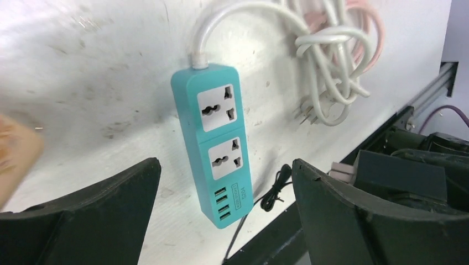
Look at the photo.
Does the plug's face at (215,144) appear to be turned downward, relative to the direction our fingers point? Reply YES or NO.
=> NO
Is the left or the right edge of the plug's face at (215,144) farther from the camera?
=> the right edge
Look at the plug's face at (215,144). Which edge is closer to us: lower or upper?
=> the upper edge
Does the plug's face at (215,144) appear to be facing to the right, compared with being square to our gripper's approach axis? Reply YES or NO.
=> YES
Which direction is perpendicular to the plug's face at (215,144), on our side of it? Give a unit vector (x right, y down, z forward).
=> [0.56, 0.28, -0.78]
